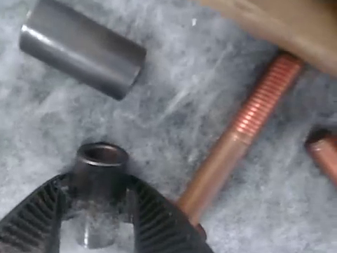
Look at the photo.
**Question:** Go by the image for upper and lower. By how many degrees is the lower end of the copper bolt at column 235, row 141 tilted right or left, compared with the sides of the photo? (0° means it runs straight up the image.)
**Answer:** left by 34°

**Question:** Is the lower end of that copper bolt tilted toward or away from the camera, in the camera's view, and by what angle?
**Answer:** away from the camera by 9°

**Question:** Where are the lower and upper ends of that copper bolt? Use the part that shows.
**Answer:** column 183, row 217 and column 293, row 56

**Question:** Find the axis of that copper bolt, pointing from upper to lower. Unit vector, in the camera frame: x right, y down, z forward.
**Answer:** [-0.50, 0.84, 0.21]

